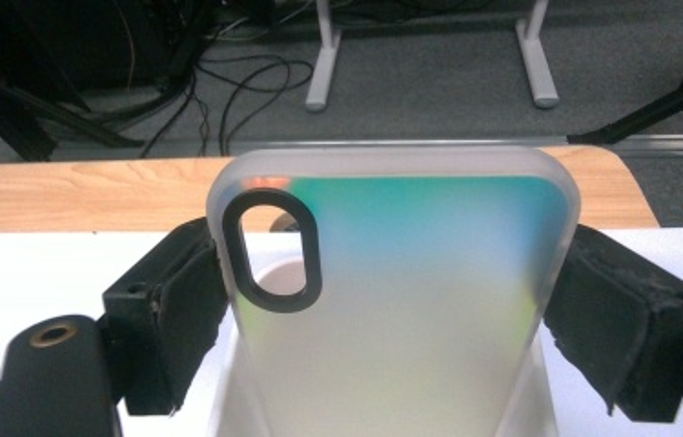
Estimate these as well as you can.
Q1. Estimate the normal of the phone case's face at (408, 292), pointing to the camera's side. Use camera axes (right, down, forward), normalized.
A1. (-0.02, 0.48, -0.88)

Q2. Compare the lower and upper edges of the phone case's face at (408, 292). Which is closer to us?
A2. Upper

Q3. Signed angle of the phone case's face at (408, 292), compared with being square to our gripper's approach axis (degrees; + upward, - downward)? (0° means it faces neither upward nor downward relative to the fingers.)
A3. -11

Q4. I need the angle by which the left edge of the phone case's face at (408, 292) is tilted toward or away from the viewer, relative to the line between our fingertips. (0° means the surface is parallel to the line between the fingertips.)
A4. 1 degree away

